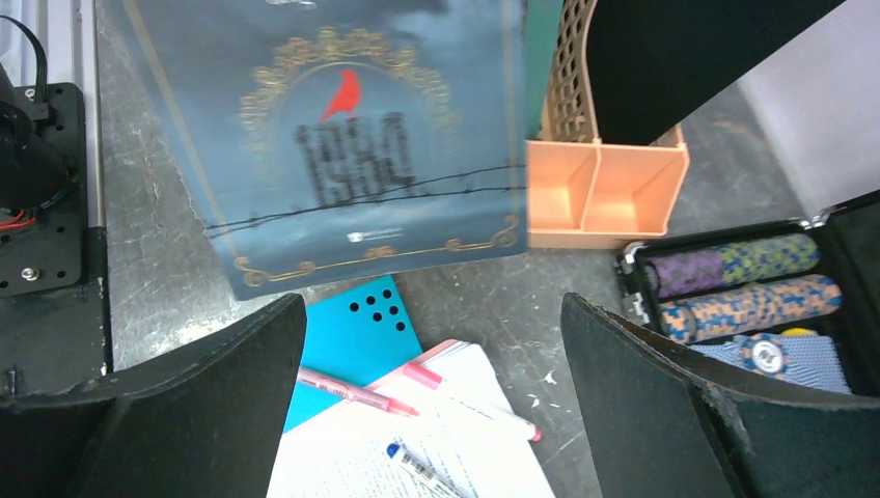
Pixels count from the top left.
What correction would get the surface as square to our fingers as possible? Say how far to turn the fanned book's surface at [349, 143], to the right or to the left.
turn it 8 deg left

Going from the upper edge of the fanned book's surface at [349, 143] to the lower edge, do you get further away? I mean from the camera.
yes

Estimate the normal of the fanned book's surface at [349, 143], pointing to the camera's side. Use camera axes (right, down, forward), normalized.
[0.14, 0.54, -0.83]

